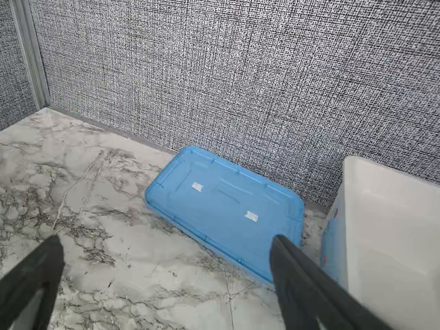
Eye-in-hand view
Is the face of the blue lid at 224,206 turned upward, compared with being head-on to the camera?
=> Yes
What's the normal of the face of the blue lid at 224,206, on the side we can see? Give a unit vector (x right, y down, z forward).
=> (0.20, -0.73, -0.65)
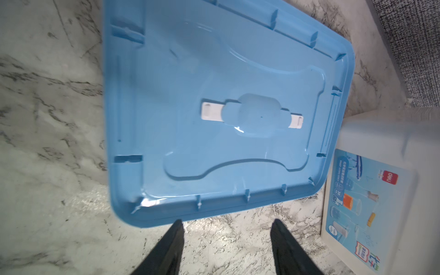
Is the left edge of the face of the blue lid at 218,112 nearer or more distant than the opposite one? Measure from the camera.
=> Nearer
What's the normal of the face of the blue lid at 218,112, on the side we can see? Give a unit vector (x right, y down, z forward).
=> (0.38, 0.23, -0.90)
